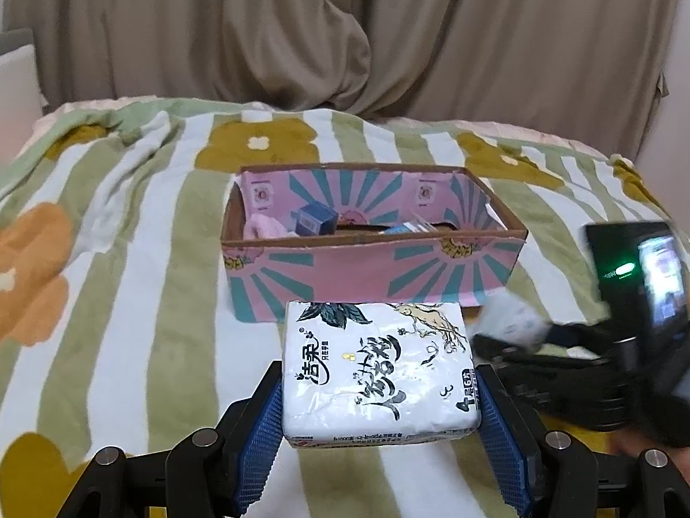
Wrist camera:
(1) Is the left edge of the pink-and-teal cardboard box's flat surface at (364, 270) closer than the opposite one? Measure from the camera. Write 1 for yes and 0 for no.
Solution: 1
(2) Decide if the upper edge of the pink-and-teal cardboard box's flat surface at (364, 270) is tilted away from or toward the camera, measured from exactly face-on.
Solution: toward
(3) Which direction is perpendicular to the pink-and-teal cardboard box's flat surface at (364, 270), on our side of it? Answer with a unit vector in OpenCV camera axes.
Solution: x=0.15, y=0.61, z=-0.78
